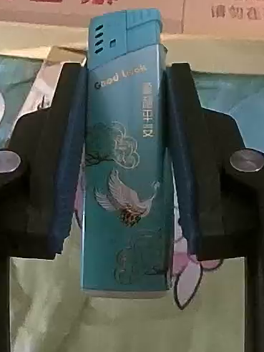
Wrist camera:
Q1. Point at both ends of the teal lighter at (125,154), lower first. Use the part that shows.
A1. (124,297) and (127,9)

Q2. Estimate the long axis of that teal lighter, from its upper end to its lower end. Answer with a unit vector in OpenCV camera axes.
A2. (-0.01, 1.00, -0.10)

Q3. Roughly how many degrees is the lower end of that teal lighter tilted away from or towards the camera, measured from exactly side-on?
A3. Towards by 9 deg

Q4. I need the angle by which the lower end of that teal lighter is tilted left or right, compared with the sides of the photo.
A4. Left by 1 deg

